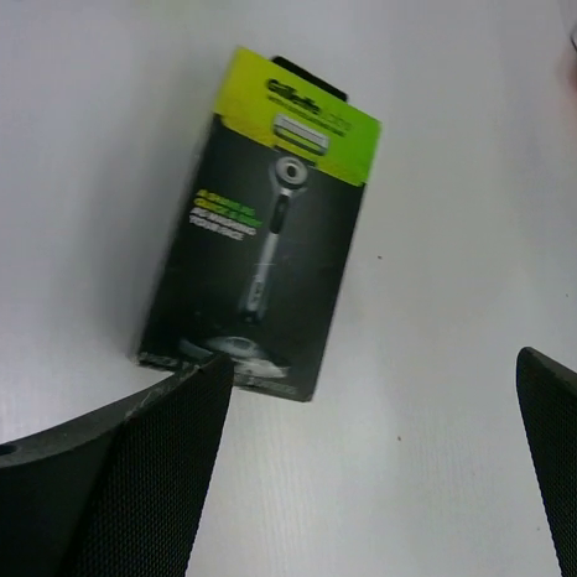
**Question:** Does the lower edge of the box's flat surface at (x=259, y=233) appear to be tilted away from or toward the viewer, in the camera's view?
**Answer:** toward

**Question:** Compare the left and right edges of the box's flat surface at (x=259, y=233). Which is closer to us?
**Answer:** left

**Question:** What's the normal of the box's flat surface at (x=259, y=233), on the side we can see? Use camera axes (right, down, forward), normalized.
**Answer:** (0.35, -0.09, -0.93)

